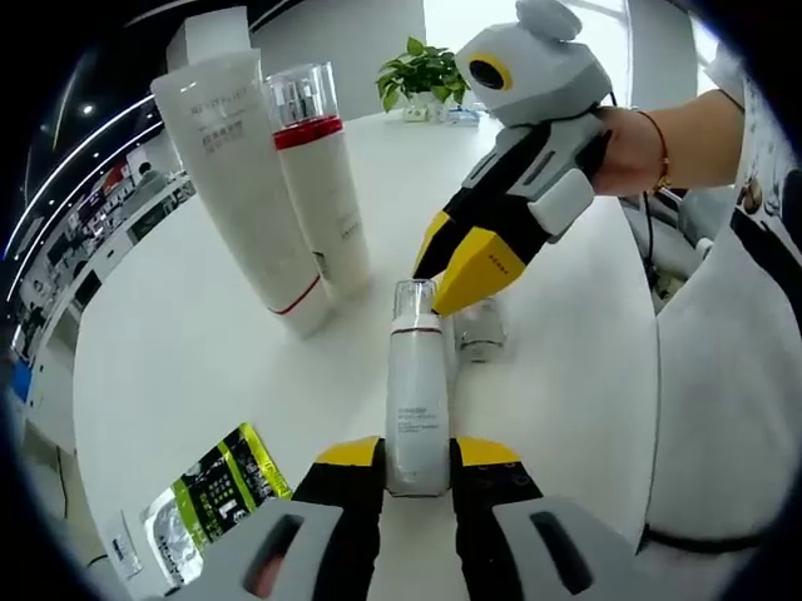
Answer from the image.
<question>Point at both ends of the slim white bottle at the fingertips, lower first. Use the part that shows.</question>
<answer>(417, 497) and (414, 279)</answer>
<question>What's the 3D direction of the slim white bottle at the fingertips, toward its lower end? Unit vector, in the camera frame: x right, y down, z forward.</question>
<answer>(-0.02, 0.77, -0.64)</answer>
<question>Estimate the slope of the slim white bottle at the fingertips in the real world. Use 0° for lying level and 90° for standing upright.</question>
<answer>4°</answer>
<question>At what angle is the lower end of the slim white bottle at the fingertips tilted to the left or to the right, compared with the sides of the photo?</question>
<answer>Right by 1°</answer>
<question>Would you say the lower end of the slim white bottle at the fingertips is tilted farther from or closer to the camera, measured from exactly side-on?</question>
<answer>Closer</answer>
